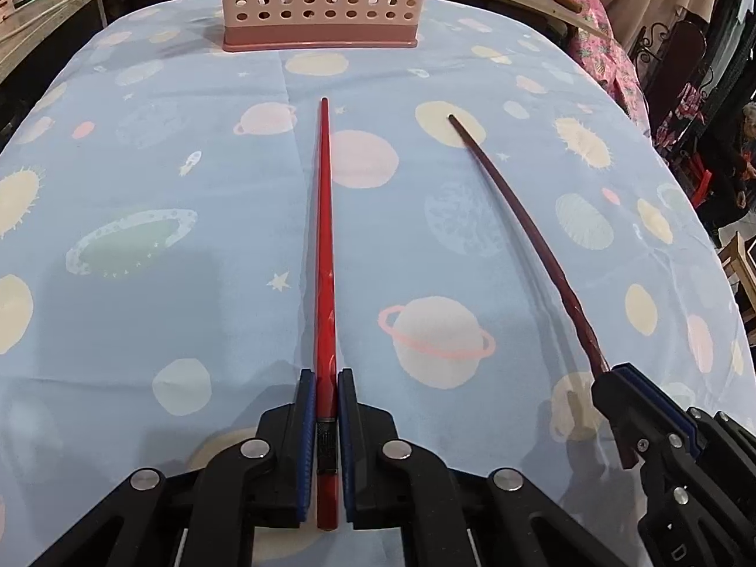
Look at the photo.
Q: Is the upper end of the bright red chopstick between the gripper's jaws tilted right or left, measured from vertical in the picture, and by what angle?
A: 0 degrees.
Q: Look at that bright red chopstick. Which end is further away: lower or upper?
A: The upper end.
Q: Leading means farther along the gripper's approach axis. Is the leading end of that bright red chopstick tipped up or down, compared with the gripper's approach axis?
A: Up.
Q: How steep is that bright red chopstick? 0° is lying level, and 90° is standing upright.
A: 4 degrees.
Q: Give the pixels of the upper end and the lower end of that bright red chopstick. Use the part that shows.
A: column 324, row 98 and column 327, row 530
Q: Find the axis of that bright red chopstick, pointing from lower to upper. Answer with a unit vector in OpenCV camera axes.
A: [-0.08, -0.85, 0.53]
